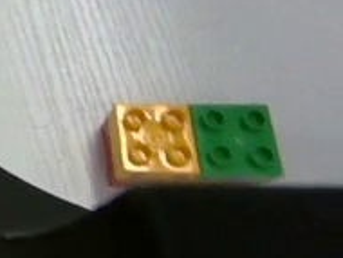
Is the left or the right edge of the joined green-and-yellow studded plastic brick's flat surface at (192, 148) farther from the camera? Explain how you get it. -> Normal (right, down, forward): [0.21, -0.23, -0.95]
Result: Right.
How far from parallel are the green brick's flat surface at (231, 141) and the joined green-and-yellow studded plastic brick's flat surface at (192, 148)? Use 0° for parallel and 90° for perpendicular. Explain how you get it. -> Normal (right, down, forward): [0.24, -0.24, -0.94]
Other normal: [0.21, -0.23, -0.95]
Result: 2°.
